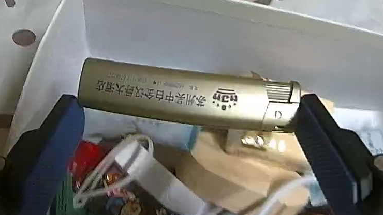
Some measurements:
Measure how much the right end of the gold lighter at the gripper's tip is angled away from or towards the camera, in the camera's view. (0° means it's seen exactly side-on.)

2° towards

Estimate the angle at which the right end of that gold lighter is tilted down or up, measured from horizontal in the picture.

7° down

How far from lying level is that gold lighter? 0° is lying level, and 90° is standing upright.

9°

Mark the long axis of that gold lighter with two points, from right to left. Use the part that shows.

(298, 110) and (79, 81)

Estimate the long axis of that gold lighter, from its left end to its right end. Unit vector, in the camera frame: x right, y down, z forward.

x=0.99, y=0.13, z=-0.01

